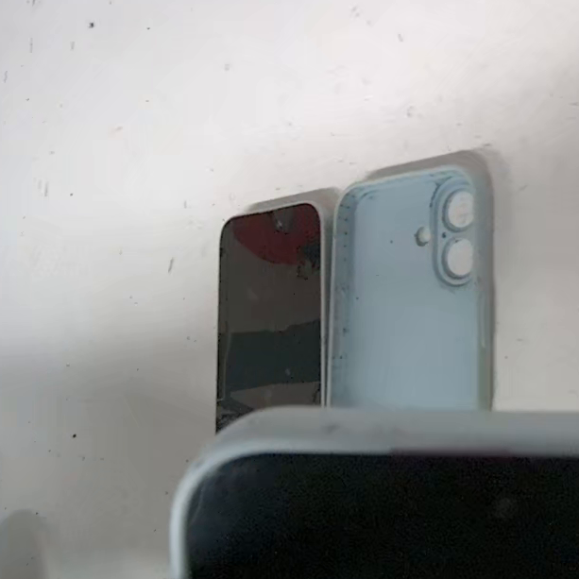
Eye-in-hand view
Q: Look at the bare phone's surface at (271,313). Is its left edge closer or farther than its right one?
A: Farther.
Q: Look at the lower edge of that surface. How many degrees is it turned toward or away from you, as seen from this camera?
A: Toward me by 2 deg.
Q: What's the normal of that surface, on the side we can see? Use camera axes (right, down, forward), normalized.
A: x=-0.72, y=-0.05, z=-0.69
